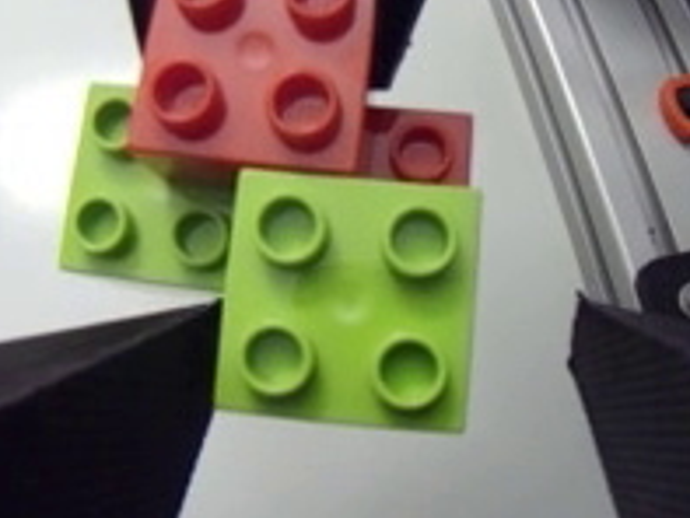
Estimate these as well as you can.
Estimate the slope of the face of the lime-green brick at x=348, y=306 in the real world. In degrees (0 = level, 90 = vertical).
20 deg.

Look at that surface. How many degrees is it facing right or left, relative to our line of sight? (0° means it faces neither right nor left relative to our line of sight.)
6 deg left.

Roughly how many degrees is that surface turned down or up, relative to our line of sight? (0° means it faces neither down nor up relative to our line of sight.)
0 deg.

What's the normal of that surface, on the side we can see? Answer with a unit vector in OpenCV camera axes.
(-0.11, -0.06, -0.99)

